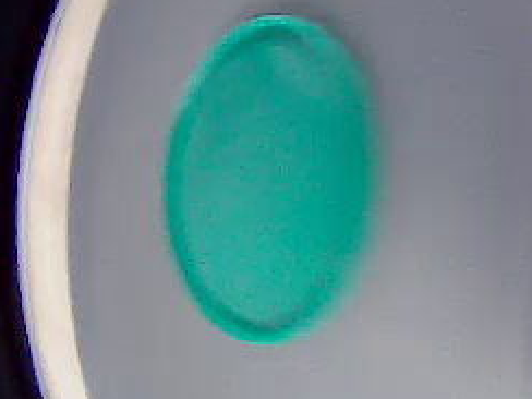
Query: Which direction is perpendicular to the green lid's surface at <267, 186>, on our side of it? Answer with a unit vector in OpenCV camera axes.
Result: (-0.61, -0.03, -0.79)
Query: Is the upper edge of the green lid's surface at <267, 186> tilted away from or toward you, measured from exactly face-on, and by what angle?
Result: away from me by 4 degrees
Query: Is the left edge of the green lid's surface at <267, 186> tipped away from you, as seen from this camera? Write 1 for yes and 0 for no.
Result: 1
